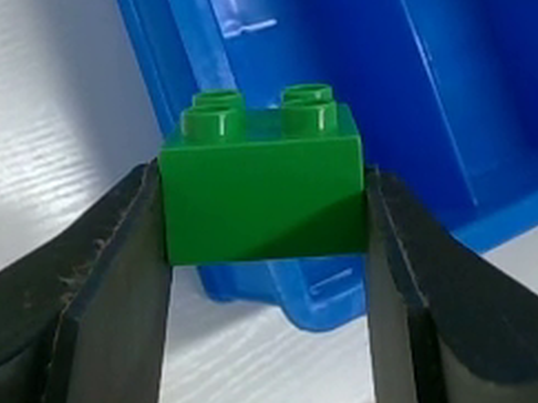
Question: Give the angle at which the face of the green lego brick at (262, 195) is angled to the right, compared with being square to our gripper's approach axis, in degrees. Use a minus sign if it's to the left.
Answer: 3

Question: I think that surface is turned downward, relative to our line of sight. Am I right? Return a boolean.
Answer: true

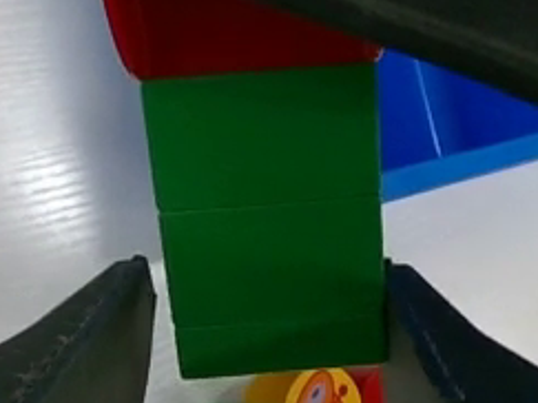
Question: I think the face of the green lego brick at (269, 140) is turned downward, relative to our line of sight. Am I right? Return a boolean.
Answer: true

